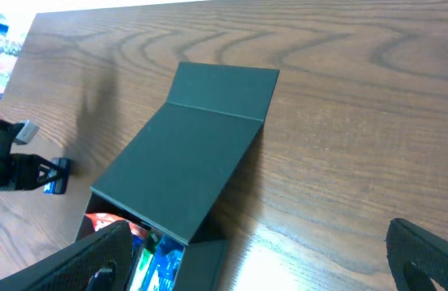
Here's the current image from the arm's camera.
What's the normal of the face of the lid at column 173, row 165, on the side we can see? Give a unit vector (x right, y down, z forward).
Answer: [-0.36, -0.62, -0.70]
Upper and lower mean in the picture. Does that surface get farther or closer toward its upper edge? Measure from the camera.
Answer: Farther
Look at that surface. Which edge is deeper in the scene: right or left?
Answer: Left
